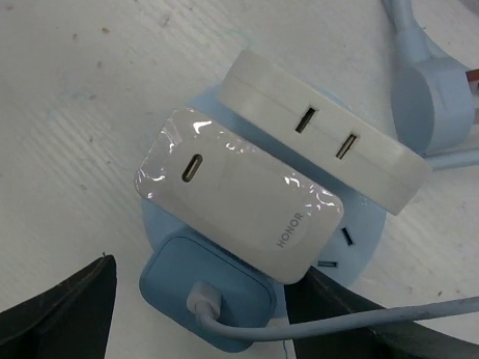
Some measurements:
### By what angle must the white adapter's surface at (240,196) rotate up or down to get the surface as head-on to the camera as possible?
Turn it 5 degrees up.

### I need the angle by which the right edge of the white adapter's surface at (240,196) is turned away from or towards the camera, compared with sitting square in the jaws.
5 degrees towards.

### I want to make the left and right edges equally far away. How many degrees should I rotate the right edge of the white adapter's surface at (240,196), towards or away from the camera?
0 degrees.

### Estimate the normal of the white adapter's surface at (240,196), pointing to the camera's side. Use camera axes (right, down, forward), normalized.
(0.00, 0.05, -1.00)

